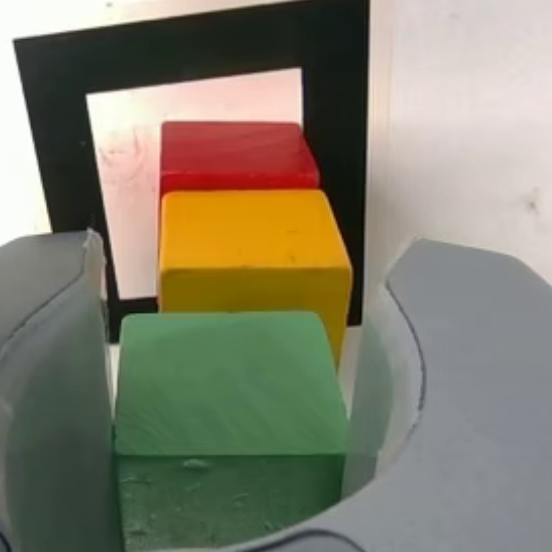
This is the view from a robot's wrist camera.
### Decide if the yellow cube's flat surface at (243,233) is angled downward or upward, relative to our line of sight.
Up

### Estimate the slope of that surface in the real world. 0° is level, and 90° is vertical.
85 degrees

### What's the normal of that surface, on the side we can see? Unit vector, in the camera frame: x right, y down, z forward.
x=0.02, y=-0.82, z=-0.58

